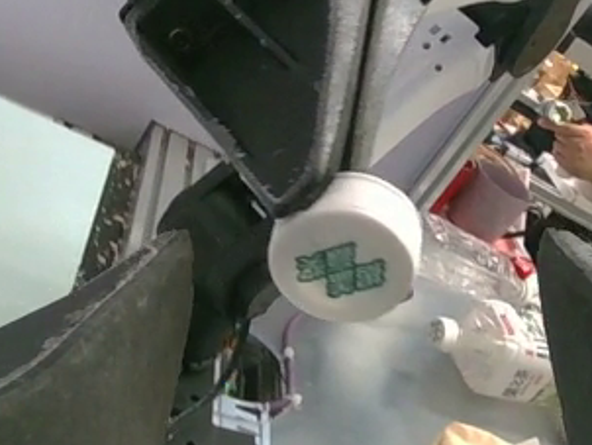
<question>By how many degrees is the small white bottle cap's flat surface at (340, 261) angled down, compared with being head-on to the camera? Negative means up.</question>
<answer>37</answer>
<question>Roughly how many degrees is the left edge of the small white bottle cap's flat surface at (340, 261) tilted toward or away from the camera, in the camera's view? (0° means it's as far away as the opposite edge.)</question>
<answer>Away from the camera by 8 degrees</answer>
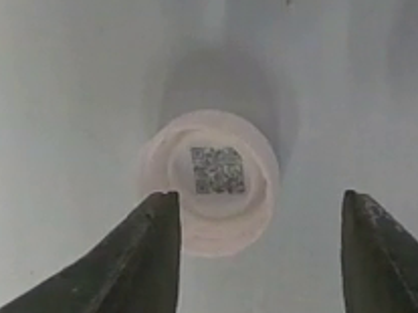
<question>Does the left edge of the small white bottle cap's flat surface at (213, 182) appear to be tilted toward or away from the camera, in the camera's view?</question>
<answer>Away from the camera</answer>
